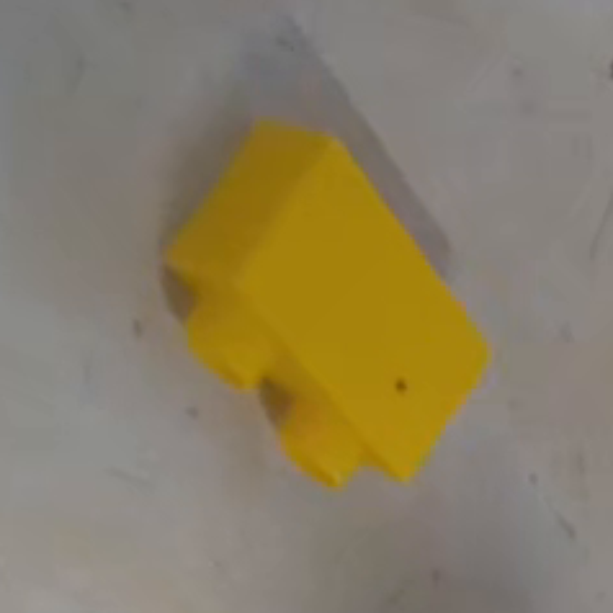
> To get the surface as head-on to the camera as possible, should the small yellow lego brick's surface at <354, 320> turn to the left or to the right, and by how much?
Turn it 33 degrees to the left
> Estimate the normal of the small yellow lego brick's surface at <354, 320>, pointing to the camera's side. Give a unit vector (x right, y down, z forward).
[0.52, 0.12, -0.85]
